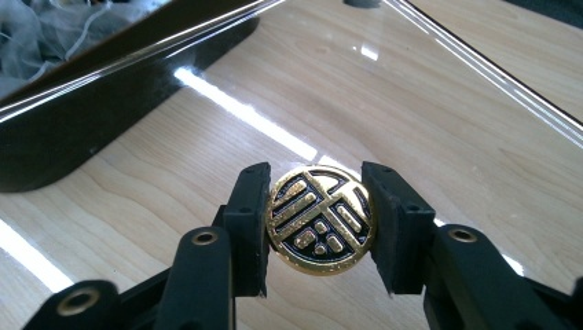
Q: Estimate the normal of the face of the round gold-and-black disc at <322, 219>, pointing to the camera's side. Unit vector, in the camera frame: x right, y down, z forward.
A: (-0.01, -0.34, -0.94)
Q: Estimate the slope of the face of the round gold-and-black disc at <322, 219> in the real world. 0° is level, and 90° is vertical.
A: 10 degrees.
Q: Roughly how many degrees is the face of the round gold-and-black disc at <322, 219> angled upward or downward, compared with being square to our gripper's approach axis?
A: Up by 38 degrees.
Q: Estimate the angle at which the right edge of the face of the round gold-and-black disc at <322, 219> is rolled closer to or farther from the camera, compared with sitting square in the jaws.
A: Closer by 1 degree.
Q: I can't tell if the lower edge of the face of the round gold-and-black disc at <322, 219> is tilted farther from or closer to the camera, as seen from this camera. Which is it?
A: Closer.
